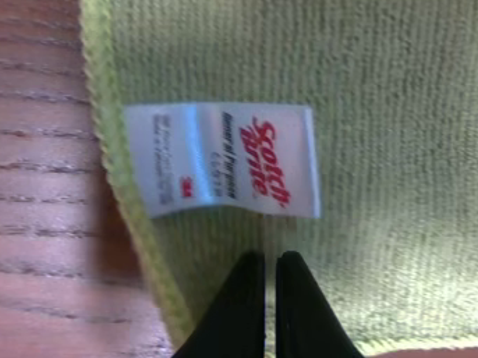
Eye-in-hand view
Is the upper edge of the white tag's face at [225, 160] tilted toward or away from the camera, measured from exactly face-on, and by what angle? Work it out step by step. Normal (right, down, forward): [0.04, 0.34, -0.94]
Result: 18 deg toward
